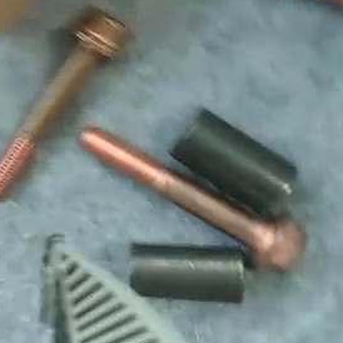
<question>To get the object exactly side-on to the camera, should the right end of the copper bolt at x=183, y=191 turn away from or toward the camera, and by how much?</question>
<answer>turn it away from the camera by 1 degree</answer>
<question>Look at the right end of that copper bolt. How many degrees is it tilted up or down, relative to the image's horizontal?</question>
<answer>down by 31 degrees</answer>
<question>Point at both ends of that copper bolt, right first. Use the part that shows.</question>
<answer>x=296, y=259 and x=83, y=131</answer>
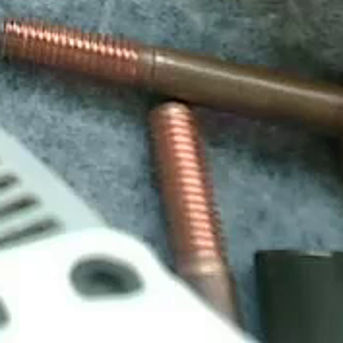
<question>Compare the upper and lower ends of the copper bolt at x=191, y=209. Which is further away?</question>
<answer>upper</answer>
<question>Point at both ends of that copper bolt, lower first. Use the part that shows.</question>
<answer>x=218, y=324 and x=166, y=102</answer>
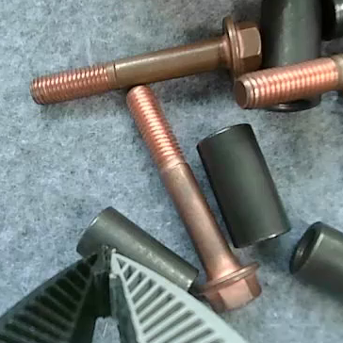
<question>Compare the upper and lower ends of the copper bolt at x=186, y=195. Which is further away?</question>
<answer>upper</answer>
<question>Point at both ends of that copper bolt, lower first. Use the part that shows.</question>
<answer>x=241, y=306 and x=133, y=87</answer>
